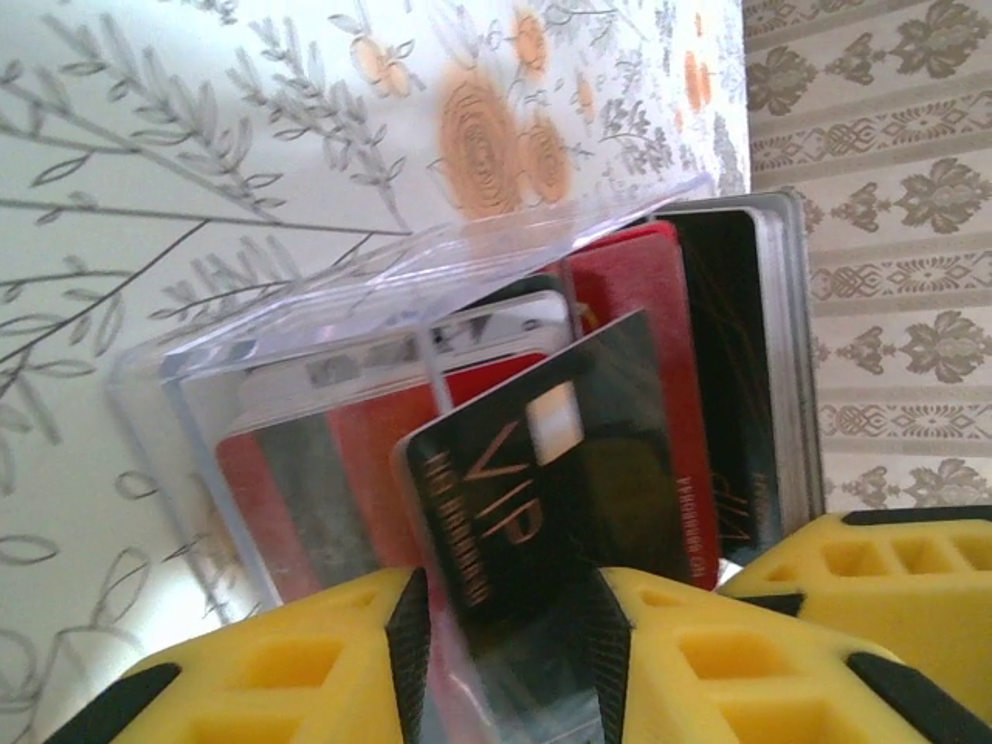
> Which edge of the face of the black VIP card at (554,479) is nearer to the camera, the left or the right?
Left.
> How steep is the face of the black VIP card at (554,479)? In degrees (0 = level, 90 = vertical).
21°.
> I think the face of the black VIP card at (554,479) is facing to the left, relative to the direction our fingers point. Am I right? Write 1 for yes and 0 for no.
0
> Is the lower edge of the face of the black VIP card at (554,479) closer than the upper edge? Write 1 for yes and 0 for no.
0
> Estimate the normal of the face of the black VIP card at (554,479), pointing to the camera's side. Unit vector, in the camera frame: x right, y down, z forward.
(0.61, 0.10, -0.78)
